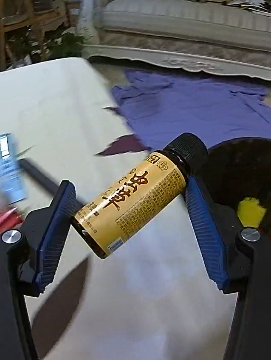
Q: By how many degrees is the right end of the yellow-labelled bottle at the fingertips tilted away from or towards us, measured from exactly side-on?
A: 21 degrees away
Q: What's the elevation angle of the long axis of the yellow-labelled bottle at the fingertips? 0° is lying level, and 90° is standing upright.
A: 8 degrees
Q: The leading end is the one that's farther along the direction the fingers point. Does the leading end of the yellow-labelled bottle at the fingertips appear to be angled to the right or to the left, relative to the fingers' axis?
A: right
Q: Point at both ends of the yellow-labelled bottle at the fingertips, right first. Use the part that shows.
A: x=199, y=139 and x=86, y=243
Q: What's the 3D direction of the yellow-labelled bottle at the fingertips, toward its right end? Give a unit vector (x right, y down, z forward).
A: (0.70, -0.62, 0.34)
